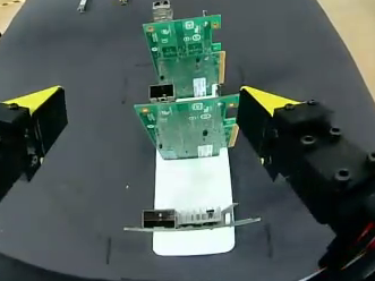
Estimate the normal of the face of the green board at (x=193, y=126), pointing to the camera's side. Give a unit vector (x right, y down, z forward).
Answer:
[0.06, 0.94, -0.35]
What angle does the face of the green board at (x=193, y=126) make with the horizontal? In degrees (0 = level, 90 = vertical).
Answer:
89°
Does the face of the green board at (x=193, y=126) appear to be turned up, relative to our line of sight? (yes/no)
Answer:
no
